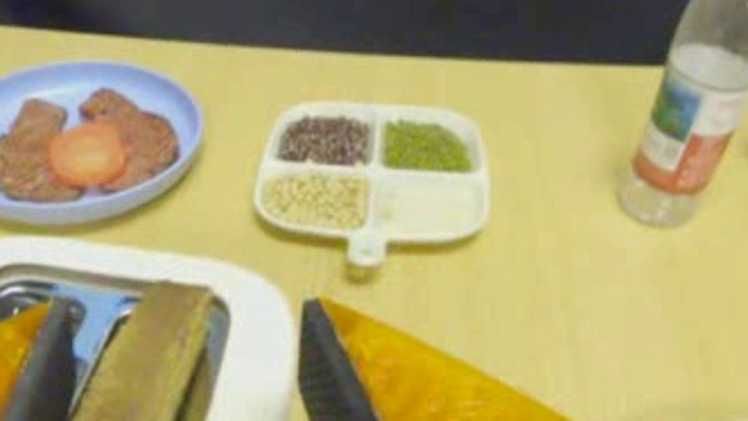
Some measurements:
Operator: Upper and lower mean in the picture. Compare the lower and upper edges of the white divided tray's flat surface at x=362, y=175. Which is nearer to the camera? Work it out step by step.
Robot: Normal (right, down, forward): [0.11, -0.71, -0.70]
Result: lower
